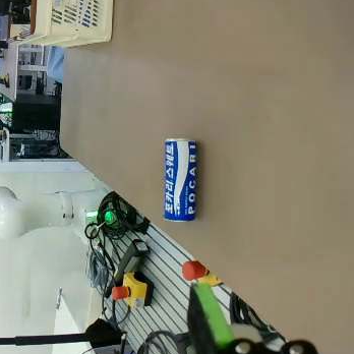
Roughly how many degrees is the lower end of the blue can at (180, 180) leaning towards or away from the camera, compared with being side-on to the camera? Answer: 4 degrees away
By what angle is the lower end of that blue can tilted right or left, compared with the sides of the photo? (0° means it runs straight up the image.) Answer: 2 degrees left
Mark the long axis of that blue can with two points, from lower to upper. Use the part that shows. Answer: (178, 221) and (181, 139)
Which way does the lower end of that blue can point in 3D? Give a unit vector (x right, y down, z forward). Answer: (-0.04, 1.00, 0.05)
